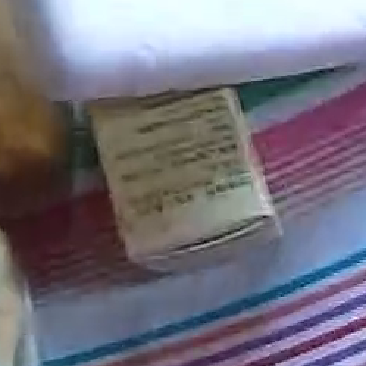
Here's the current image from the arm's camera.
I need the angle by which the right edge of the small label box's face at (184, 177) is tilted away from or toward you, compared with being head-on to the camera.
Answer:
Toward by 7 degrees.
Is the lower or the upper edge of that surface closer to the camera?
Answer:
Lower.
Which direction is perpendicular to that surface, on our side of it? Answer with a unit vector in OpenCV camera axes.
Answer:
[-0.12, -0.18, -0.98]
